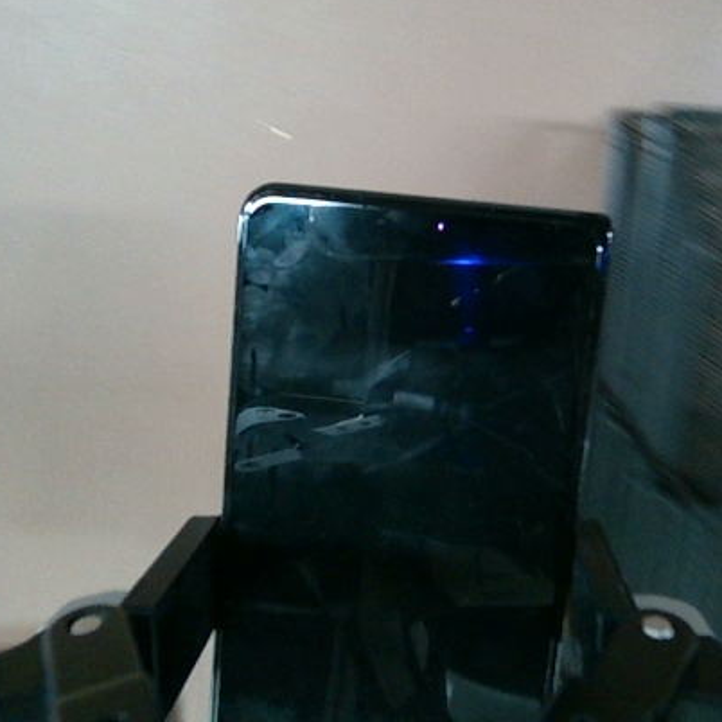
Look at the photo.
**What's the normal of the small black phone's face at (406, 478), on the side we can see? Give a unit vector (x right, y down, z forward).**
(-0.16, 0.21, -0.96)

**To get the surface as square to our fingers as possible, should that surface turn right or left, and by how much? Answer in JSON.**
{"turn": "right", "degrees": 3}

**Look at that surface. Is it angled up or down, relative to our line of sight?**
down

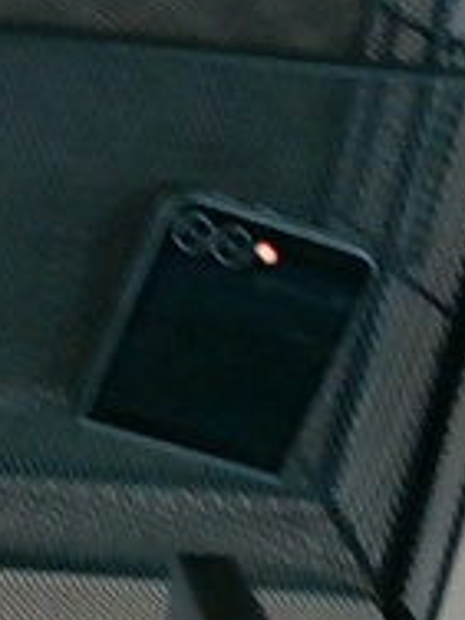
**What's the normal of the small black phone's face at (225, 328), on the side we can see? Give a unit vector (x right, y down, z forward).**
(0.28, 0.36, -0.89)

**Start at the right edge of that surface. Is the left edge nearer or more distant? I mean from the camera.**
nearer

